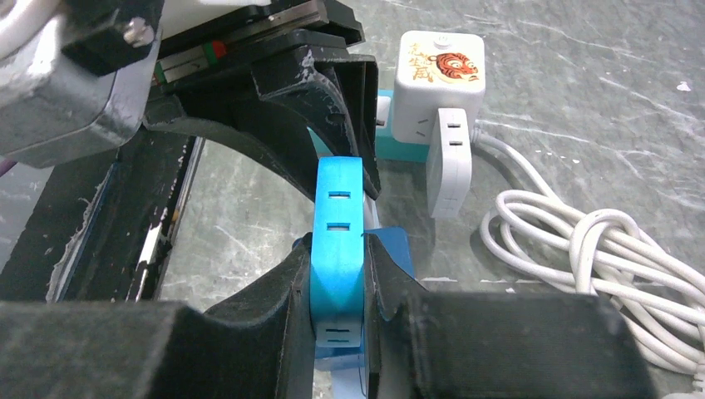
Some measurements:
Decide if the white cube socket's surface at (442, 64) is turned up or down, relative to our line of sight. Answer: Up.
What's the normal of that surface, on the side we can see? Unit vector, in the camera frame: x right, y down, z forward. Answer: [-0.07, -0.48, -0.87]
